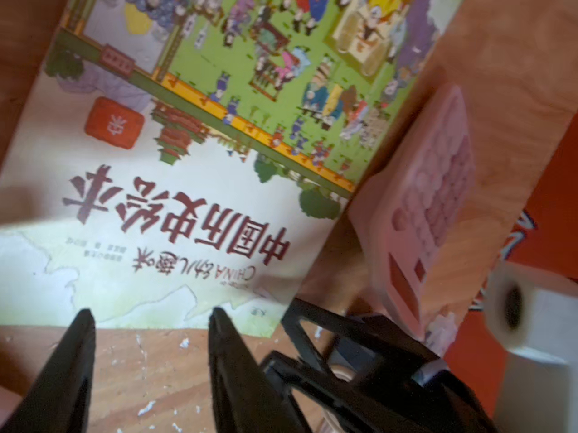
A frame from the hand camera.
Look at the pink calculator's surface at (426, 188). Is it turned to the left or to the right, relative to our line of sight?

to the right

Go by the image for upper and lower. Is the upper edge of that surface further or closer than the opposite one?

closer

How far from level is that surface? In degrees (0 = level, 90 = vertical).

9 deg

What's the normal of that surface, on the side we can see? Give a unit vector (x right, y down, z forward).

[0.78, 0.33, -0.53]

